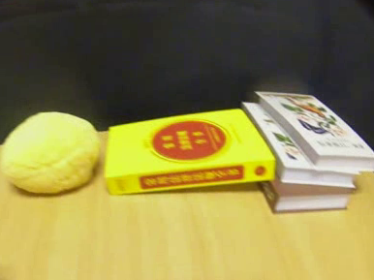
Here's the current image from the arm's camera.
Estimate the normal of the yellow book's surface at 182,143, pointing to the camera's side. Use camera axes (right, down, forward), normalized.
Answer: (-0.10, -0.84, -0.54)
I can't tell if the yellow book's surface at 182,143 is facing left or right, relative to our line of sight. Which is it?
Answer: left
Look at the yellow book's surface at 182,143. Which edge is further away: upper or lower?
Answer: upper
